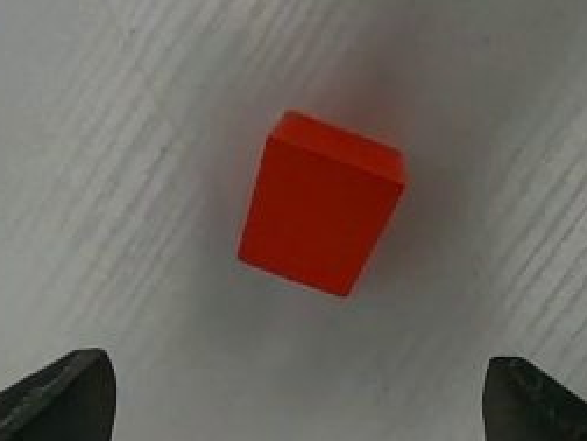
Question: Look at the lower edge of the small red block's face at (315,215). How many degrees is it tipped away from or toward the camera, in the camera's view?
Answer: 43° away from the camera

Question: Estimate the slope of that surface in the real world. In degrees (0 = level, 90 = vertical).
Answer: 30°

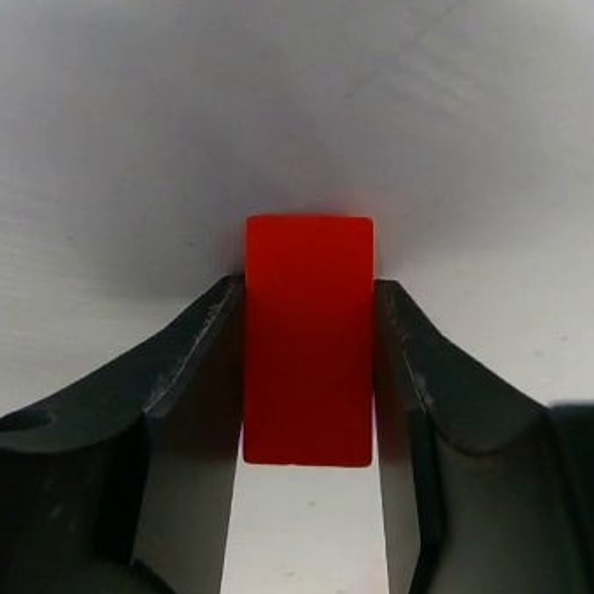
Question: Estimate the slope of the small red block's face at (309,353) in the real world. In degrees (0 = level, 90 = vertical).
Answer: 39°

